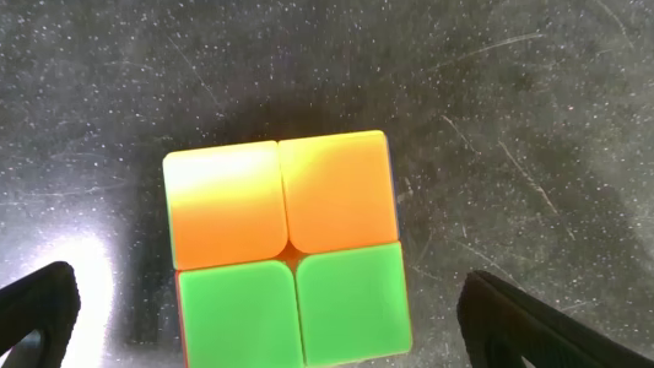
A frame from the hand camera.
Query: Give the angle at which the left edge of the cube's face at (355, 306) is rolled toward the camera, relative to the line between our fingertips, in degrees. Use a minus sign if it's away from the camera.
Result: 8
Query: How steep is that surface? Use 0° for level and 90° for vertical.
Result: 1°
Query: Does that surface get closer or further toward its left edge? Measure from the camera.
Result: closer
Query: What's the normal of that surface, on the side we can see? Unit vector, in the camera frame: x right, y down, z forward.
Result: (0.26, 0.06, -0.96)
